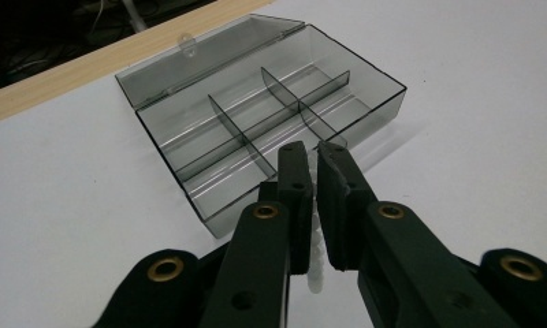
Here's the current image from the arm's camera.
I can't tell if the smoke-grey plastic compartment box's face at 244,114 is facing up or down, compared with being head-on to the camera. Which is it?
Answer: up
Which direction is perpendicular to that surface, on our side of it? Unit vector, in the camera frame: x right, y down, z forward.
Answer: [-0.12, -0.56, -0.82]
